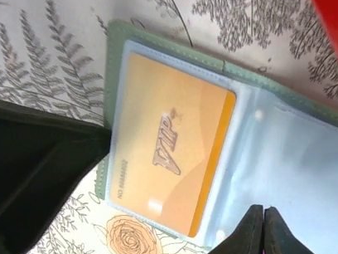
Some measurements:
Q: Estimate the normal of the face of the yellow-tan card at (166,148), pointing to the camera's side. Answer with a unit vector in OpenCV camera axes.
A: [-0.45, 0.30, -0.84]
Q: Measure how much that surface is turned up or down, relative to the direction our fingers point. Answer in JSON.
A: {"direction": "up", "degrees": 26}
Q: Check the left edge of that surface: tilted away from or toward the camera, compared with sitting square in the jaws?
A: Away
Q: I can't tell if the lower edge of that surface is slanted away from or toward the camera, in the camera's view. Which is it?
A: Away
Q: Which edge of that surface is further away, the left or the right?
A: Left
